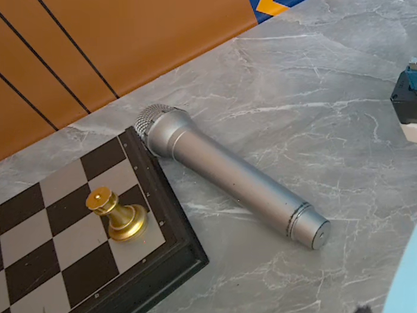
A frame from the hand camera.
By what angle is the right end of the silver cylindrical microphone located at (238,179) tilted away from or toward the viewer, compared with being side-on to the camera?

38 degrees toward

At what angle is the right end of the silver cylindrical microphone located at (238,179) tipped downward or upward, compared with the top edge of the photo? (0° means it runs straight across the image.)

35 degrees down

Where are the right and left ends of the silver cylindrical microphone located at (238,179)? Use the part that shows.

(326,240) and (141,111)

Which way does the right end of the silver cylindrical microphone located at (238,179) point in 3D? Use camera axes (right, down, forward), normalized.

(0.62, 0.45, -0.65)

